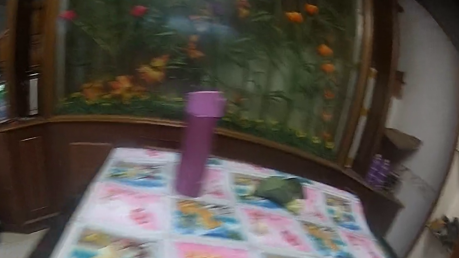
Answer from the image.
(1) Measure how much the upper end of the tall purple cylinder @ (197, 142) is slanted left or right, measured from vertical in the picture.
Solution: right by 11 deg
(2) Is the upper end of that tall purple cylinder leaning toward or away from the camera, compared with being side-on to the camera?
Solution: toward the camera
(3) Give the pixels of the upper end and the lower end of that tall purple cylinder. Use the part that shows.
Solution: (207, 88) and (186, 196)
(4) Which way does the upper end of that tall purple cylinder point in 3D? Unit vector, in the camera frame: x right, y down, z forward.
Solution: (0.25, -0.95, -0.18)
